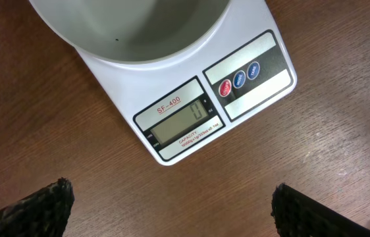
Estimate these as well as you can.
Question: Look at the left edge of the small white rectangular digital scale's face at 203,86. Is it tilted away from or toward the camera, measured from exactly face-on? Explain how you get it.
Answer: Normal (right, down, forward): [0.13, 0.28, -0.95]
Result: Toward the camera.

